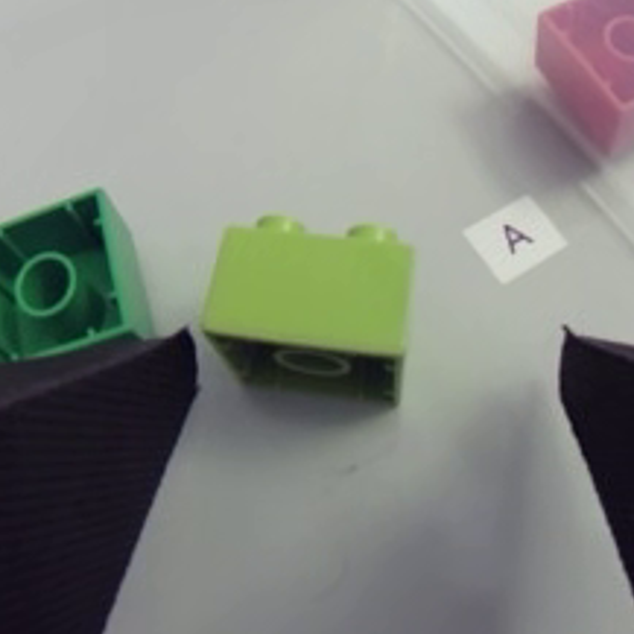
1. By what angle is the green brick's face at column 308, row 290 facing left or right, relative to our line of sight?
Left by 6 degrees.
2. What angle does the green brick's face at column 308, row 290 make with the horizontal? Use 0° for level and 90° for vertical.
3 degrees.
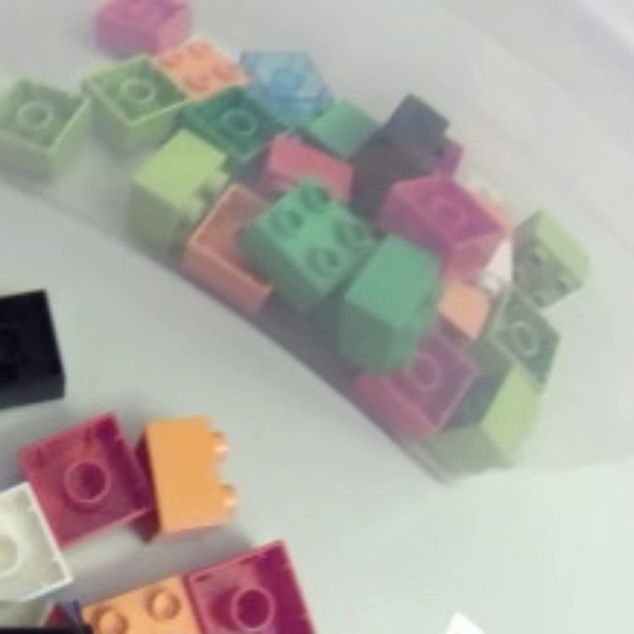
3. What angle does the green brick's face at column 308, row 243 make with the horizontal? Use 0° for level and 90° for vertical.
84 degrees.
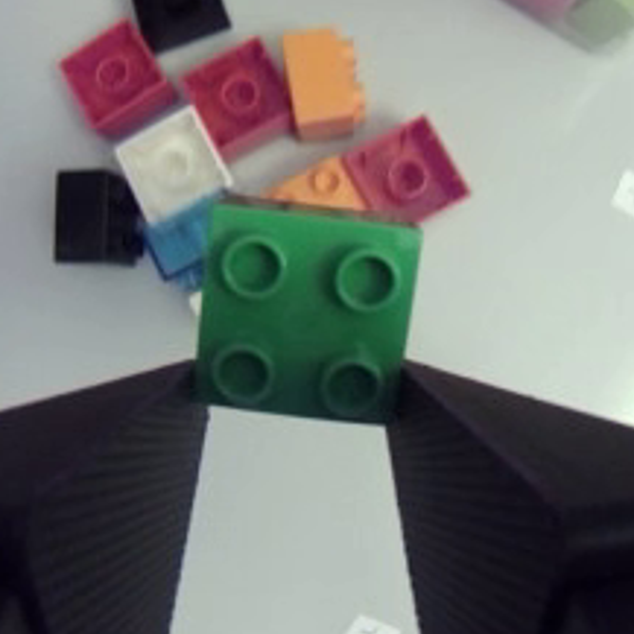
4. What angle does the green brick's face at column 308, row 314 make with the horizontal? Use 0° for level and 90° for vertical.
14 degrees.
